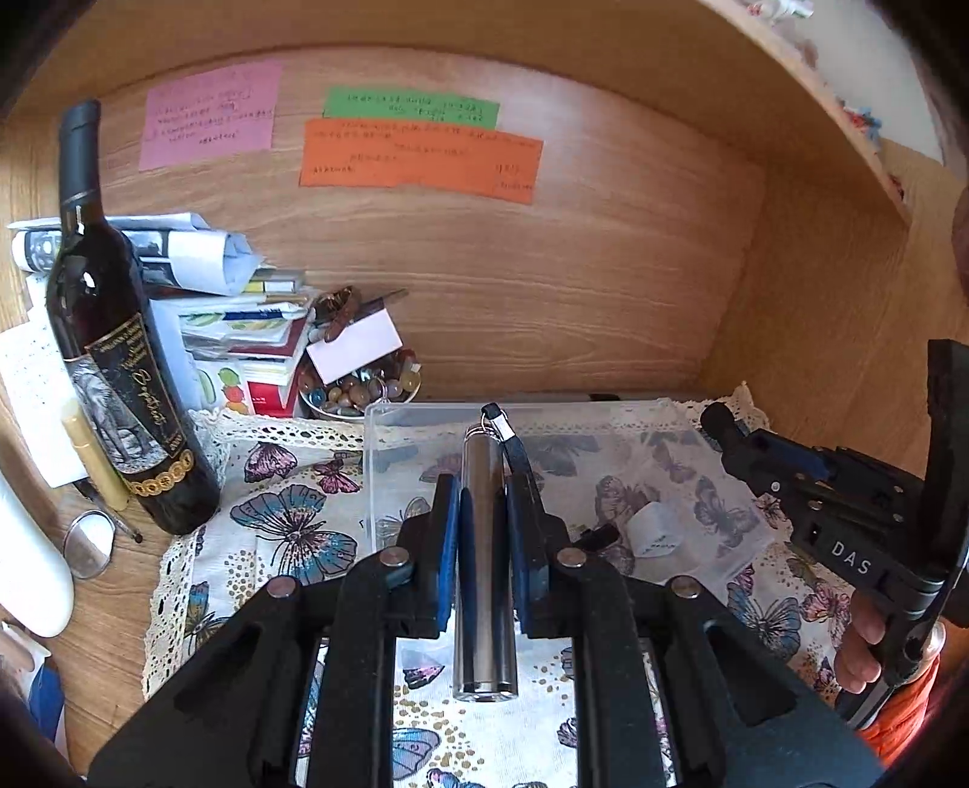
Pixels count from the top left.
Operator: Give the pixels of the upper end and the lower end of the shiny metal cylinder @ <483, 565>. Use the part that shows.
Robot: <485, 425> and <482, 701>
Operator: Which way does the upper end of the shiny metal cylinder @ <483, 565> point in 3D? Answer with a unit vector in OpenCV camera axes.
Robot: [0.01, -0.61, 0.79]
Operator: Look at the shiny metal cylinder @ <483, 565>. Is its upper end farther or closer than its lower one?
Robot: farther
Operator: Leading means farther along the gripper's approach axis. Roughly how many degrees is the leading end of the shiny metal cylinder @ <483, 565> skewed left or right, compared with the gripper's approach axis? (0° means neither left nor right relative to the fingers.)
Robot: right by 1°
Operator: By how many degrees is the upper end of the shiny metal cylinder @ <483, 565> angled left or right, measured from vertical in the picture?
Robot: right by 1°
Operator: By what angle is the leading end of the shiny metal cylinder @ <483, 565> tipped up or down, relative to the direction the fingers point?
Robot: up by 22°
